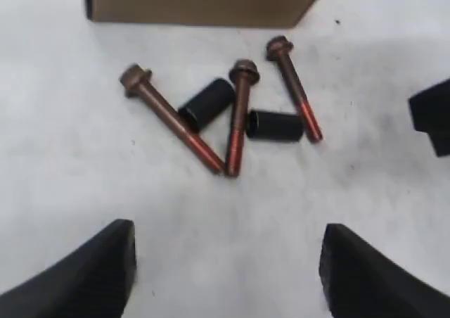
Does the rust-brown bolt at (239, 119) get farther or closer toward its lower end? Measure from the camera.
Closer.
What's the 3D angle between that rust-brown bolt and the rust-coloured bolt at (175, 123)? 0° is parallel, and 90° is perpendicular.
56°.
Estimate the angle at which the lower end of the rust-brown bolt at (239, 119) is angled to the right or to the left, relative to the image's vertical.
To the left by 7°.
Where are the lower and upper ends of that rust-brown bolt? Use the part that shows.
(231, 177) and (246, 59)
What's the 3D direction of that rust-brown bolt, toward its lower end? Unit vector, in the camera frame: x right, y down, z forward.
(-0.13, 0.93, -0.34)
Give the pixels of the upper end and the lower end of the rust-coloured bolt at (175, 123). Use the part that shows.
(125, 70) and (221, 171)
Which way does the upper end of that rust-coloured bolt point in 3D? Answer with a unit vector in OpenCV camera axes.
(-0.68, -0.73, -0.11)
